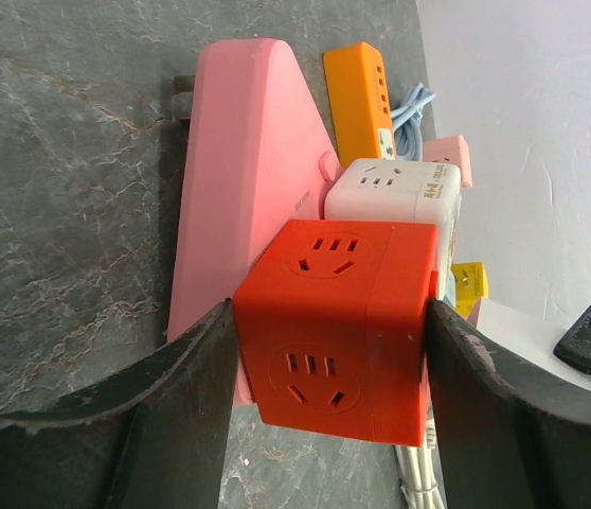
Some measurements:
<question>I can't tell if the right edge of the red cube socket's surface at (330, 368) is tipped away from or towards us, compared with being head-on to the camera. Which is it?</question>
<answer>towards</answer>
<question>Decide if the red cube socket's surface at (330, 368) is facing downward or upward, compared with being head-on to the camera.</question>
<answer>down</answer>
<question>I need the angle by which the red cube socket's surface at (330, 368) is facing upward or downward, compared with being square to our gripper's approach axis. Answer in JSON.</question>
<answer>{"direction": "up", "degrees": 19}</answer>
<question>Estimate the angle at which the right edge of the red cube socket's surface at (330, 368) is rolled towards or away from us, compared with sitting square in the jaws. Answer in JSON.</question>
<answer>{"direction": "towards", "degrees": 15}</answer>
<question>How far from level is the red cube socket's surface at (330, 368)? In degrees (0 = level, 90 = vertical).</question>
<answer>87 degrees</answer>
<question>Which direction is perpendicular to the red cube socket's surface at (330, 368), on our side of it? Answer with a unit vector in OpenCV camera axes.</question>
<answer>(-0.32, 0.50, -0.80)</answer>
